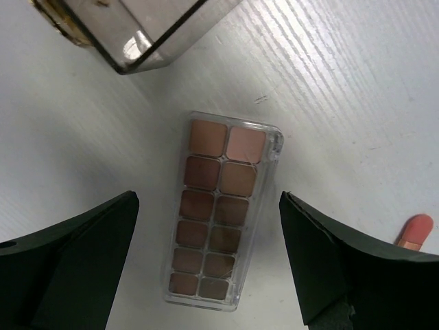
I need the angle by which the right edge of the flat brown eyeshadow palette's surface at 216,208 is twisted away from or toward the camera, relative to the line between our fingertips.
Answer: 0°
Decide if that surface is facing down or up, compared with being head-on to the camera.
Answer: down
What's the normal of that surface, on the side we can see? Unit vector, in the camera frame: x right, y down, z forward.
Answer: x=-0.01, y=0.36, z=-0.93
